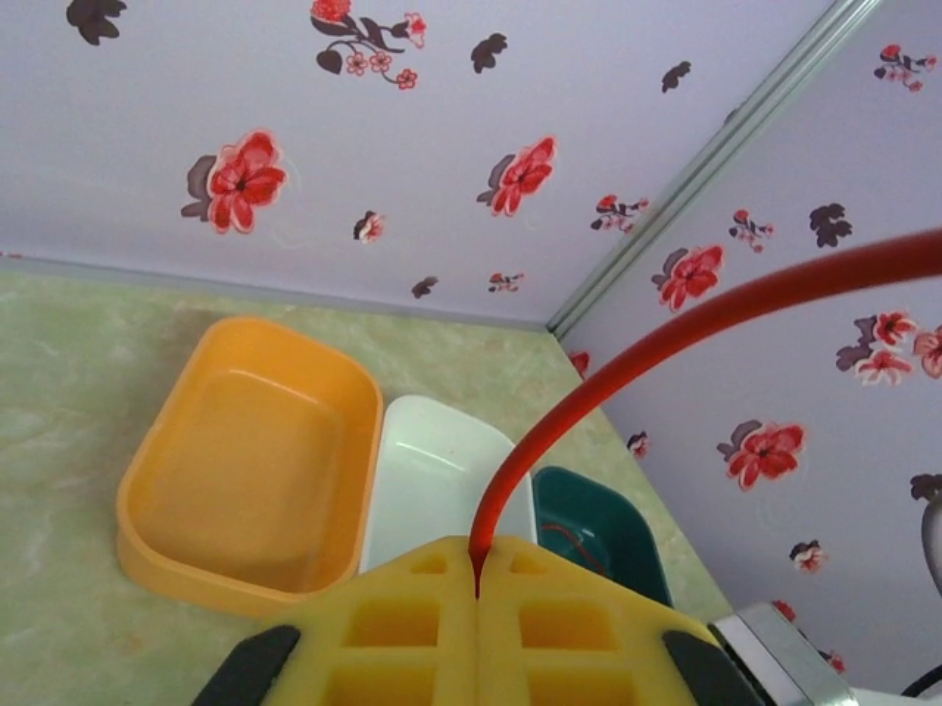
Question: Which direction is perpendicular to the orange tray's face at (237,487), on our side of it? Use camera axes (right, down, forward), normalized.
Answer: x=0.55, y=-0.64, z=-0.54

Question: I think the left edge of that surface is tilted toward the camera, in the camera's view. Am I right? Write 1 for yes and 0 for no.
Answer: 1

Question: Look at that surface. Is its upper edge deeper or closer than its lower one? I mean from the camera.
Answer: Deeper

